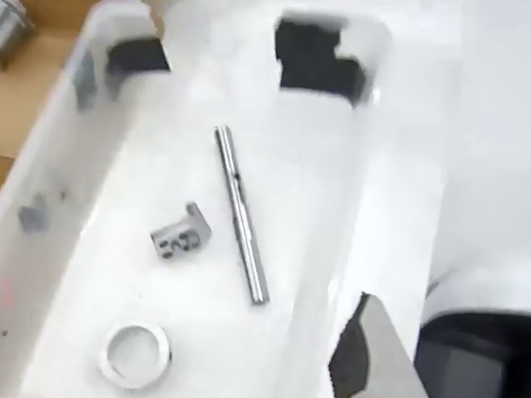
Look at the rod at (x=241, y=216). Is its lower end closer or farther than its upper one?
Closer
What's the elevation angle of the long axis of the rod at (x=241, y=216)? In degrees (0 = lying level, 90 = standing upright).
0 degrees
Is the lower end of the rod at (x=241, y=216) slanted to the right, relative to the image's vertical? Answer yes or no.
Yes
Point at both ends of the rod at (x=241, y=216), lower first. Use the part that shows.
(x=261, y=304) and (x=221, y=126)
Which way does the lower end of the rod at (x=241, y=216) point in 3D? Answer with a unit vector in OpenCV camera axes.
[0.23, 0.84, -0.49]
